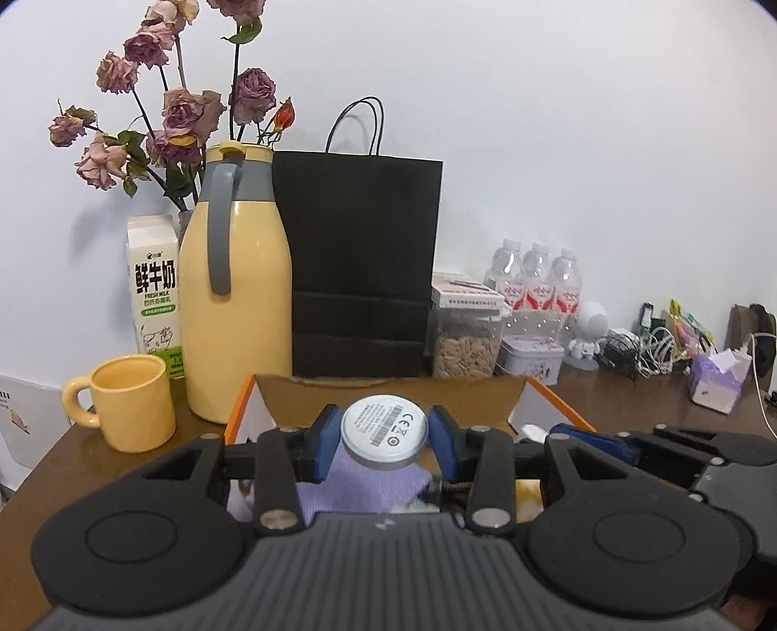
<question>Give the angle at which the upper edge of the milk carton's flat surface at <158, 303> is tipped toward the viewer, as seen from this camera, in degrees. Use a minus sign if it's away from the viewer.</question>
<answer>12</answer>
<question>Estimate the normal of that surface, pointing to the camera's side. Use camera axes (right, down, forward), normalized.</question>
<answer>x=0.67, y=0.24, z=-0.71</answer>
